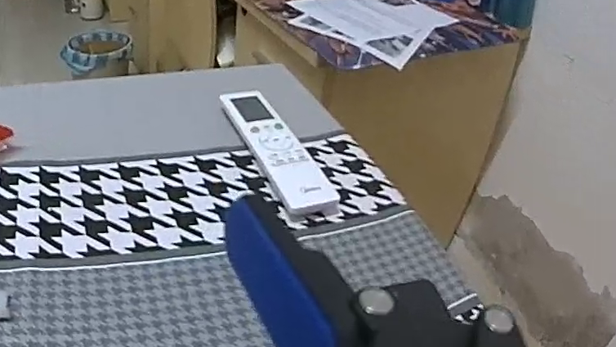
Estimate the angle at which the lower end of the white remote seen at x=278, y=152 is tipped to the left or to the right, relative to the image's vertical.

Right by 36°.

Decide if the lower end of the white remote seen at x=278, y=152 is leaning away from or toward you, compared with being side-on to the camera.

Toward.

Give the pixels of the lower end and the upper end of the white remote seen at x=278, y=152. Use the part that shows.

x=323, y=218 and x=230, y=88

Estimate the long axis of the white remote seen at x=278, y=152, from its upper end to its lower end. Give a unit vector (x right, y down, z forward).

x=0.47, y=0.59, z=-0.65

